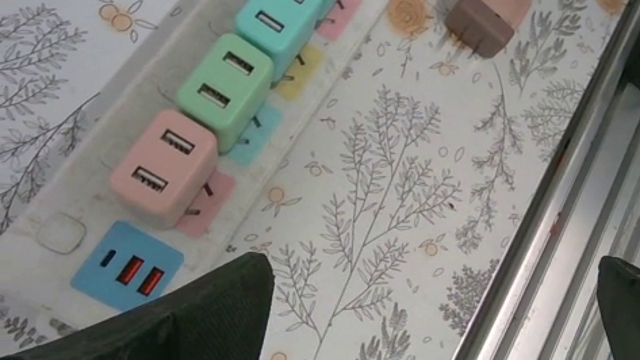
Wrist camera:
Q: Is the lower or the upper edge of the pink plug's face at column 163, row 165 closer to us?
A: Lower.
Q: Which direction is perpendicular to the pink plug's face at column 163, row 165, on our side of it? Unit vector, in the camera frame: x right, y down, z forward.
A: (0.17, -0.21, -0.96)
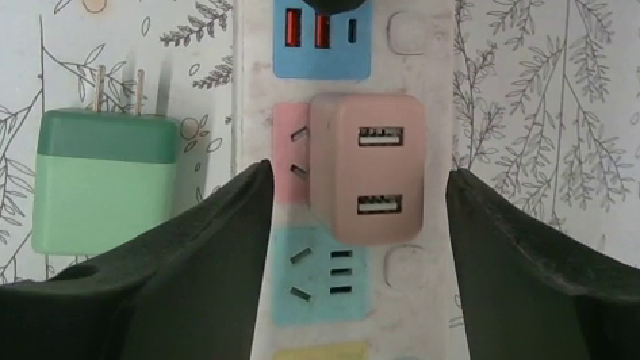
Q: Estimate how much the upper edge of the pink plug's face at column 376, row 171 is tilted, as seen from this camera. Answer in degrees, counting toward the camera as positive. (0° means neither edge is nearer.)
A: 8
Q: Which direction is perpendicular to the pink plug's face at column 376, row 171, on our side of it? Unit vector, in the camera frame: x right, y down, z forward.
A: (0.19, 0.14, -0.97)
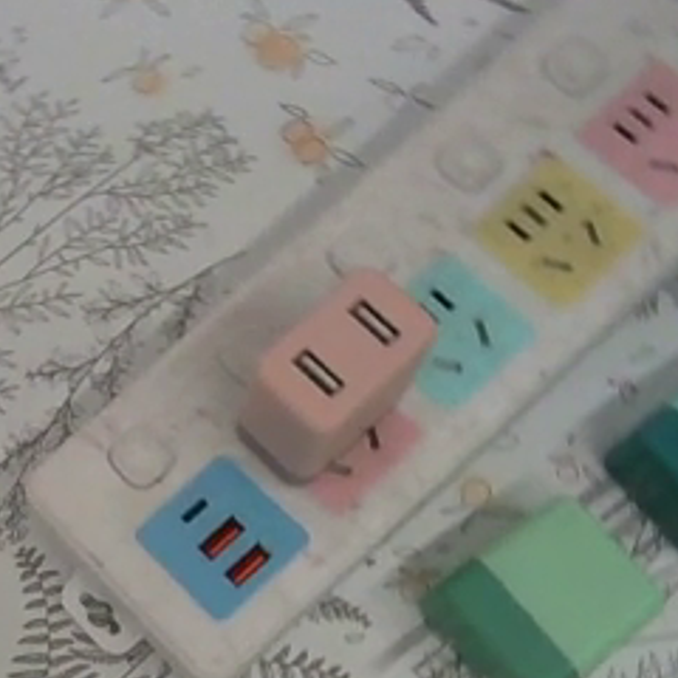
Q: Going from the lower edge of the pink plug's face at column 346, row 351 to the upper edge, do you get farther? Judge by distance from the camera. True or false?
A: True.
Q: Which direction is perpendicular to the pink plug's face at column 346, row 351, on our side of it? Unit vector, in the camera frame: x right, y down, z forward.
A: (0.14, -0.40, -0.91)
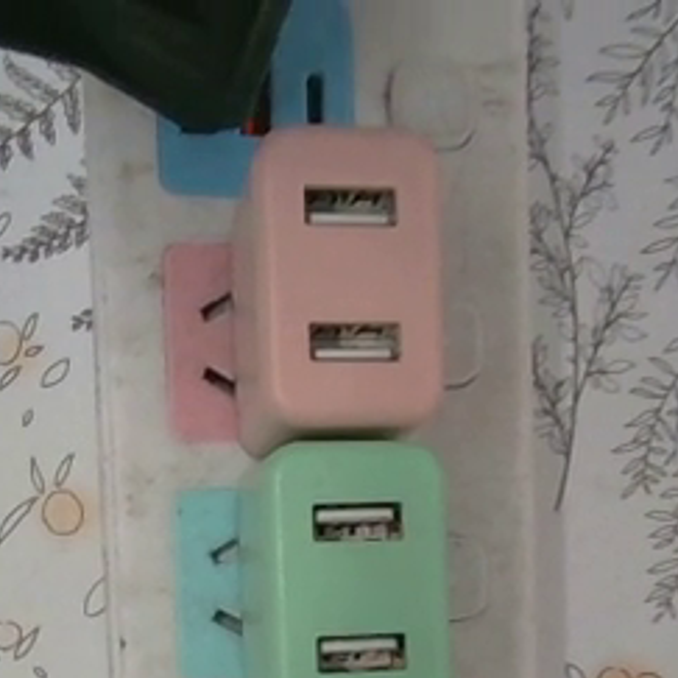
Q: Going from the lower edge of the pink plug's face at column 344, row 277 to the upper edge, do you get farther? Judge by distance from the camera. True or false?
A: True.
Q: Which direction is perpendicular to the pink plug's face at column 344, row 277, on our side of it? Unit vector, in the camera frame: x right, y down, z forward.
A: (0.17, -0.19, -0.97)
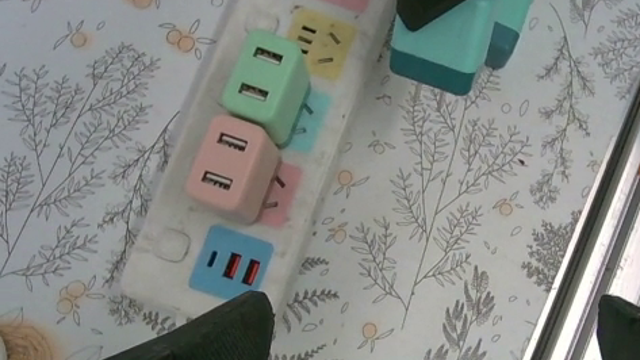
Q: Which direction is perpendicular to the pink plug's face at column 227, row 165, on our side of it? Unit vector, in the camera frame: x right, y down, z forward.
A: (-0.09, -0.21, -0.97)
